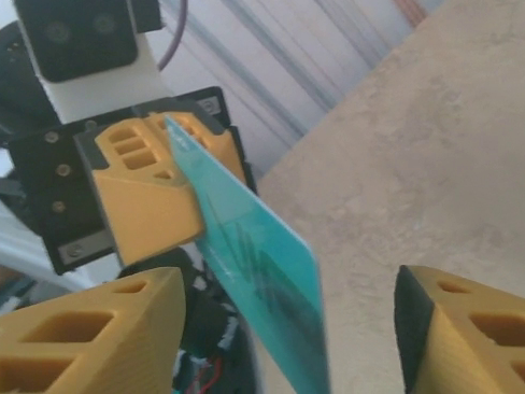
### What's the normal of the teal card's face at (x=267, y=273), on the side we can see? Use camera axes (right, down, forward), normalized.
x=-0.87, y=0.34, z=-0.36

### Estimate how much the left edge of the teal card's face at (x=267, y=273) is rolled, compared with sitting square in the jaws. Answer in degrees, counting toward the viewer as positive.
-57

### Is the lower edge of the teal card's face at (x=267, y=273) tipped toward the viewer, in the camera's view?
no

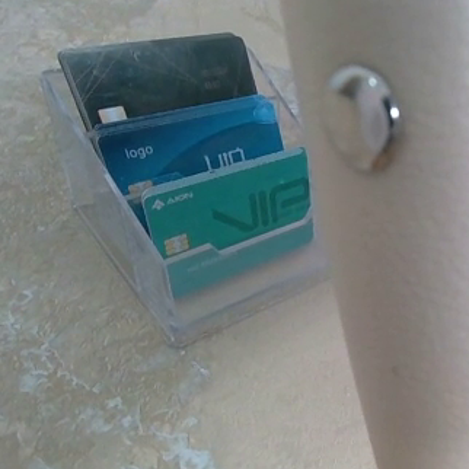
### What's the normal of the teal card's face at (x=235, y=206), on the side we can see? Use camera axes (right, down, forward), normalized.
x=0.52, y=0.32, z=-0.79

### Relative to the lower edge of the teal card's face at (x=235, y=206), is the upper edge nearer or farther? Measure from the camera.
nearer

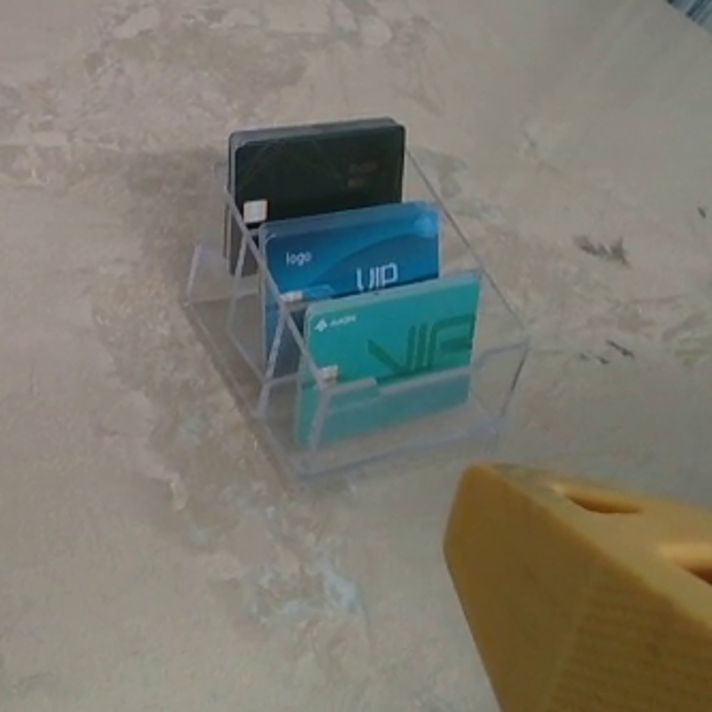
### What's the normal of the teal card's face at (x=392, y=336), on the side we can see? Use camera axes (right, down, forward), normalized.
x=0.67, y=0.33, z=-0.66

